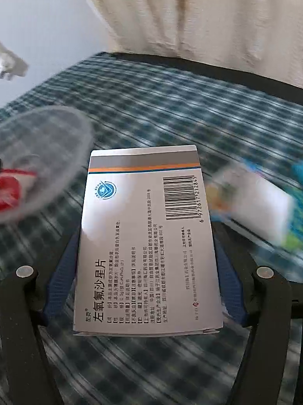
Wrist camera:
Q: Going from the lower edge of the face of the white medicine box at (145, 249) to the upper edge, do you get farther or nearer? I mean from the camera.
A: Farther.
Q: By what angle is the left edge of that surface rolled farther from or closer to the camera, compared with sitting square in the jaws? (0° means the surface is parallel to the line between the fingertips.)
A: Farther by 6 degrees.
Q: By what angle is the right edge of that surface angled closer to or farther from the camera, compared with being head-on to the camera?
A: Closer by 6 degrees.
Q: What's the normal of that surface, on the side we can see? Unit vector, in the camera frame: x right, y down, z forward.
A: [-0.07, -0.50, -0.86]
